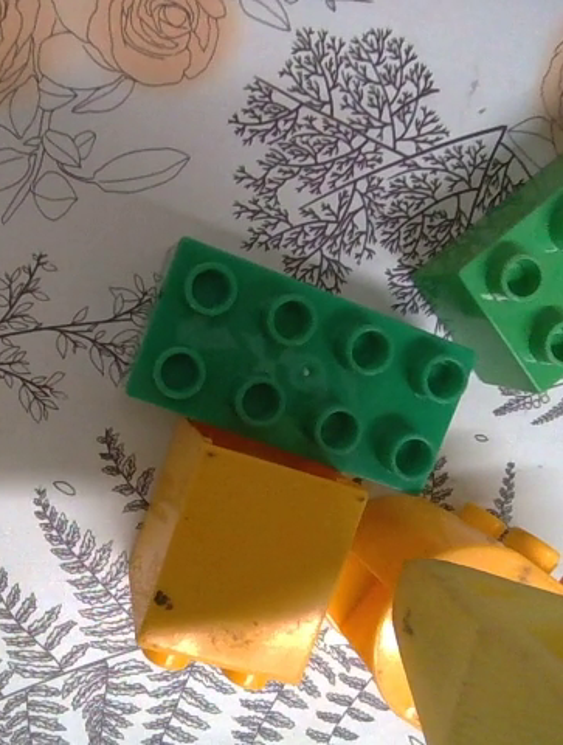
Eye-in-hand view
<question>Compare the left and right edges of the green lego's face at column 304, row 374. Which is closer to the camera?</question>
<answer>Left.</answer>
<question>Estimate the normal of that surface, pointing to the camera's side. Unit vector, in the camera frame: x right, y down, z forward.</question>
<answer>[0.32, 0.07, -0.95]</answer>
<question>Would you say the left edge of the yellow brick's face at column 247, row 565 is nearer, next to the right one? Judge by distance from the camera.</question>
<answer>Yes.</answer>
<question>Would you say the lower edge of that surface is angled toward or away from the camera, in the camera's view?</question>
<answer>Away.</answer>
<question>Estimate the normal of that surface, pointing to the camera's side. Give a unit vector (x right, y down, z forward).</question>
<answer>[0.28, 0.11, -0.95]</answer>
